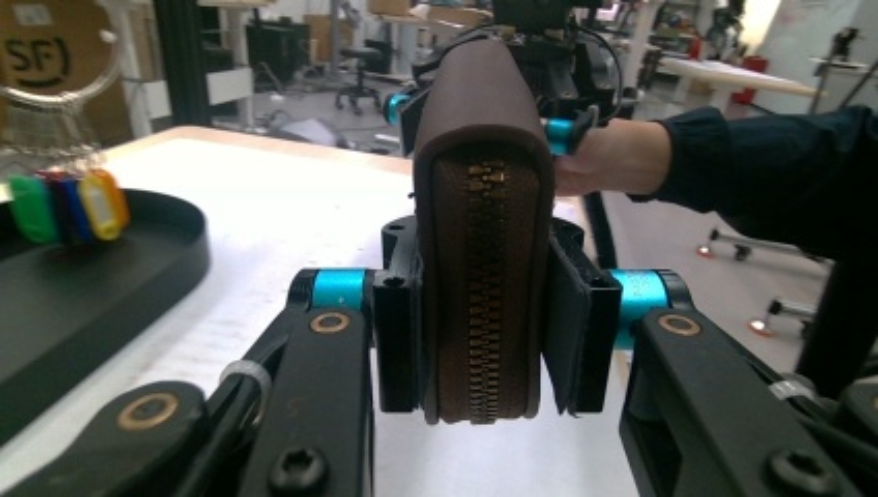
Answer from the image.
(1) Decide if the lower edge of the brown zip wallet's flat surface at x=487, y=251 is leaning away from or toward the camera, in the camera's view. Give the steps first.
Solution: Normal (right, down, forward): [0.00, 0.34, -0.94]
Result: away
